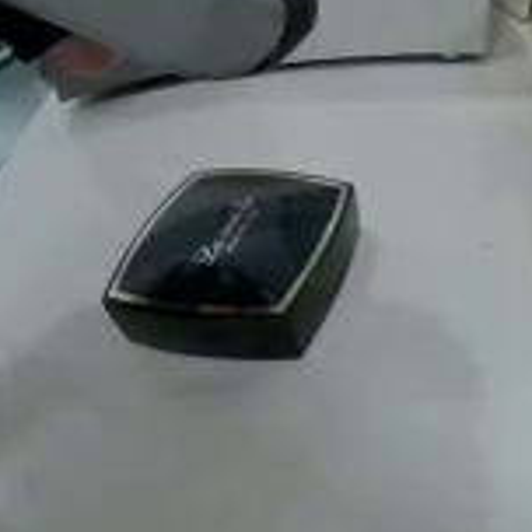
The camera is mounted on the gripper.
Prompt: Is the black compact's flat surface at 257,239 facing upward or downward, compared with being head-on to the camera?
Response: Up.

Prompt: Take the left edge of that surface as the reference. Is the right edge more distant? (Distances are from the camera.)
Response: No.

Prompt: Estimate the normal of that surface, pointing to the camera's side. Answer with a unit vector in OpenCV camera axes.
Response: [-0.25, -0.71, -0.66]

